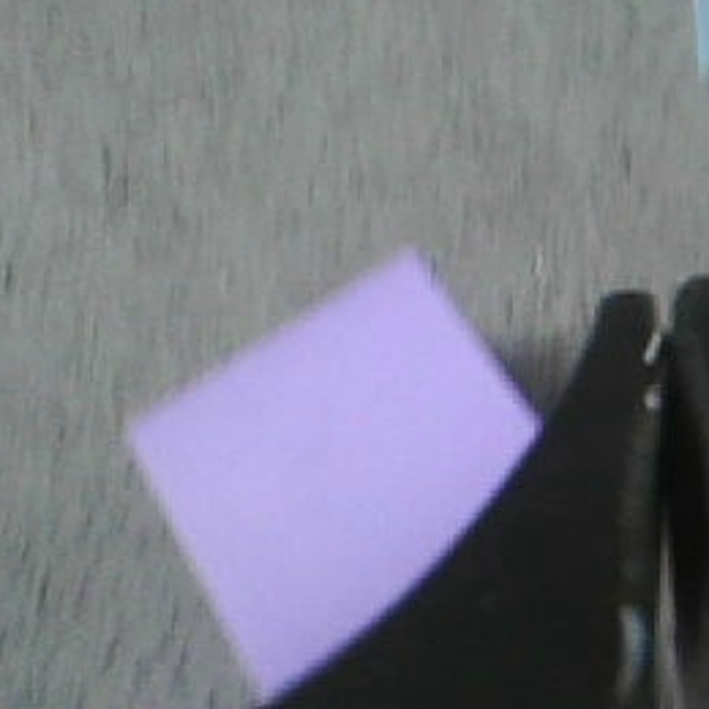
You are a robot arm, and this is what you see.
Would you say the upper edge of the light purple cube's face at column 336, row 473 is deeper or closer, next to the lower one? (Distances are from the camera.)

deeper

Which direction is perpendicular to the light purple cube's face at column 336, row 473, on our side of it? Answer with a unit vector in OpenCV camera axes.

x=-0.23, y=-0.43, z=-0.87

